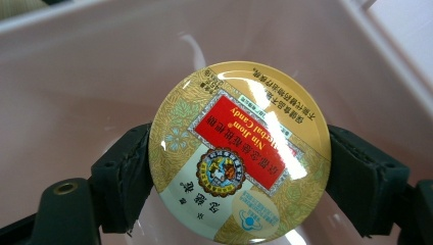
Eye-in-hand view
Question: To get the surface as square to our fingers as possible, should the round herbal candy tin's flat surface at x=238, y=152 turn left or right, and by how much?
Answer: Turn it 1 degree left

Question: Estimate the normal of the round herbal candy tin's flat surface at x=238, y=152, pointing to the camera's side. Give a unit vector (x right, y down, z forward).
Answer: x=0.02, y=-0.09, z=-1.00

